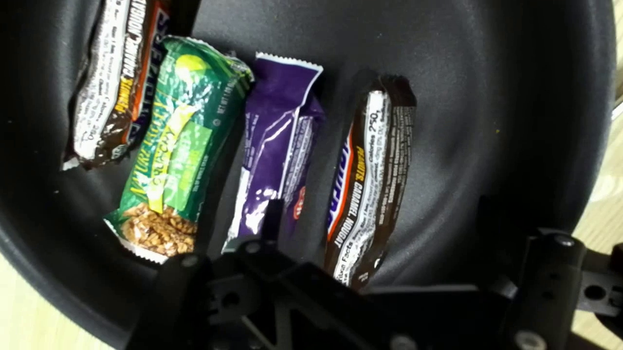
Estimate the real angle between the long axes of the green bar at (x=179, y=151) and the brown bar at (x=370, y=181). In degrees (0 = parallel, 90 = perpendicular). 19 degrees.
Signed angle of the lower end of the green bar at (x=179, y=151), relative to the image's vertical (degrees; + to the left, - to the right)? 21
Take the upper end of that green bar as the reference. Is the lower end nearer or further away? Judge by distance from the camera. Further away.
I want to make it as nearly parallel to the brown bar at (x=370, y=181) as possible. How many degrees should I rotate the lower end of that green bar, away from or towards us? Turn it 5 degrees towards us.
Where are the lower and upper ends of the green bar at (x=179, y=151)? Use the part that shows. (x=138, y=259) and (x=219, y=48)
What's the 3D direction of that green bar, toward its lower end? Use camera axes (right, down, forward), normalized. x=-0.45, y=0.81, z=0.38
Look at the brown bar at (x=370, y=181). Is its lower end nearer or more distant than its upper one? More distant.
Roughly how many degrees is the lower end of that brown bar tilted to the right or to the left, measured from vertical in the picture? 13 degrees left.
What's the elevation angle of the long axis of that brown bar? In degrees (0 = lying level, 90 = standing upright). 3 degrees.
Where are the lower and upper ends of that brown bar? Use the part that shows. (x=346, y=287) and (x=394, y=74)
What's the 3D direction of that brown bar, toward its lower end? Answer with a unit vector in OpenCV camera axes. x=-0.13, y=0.90, z=0.42
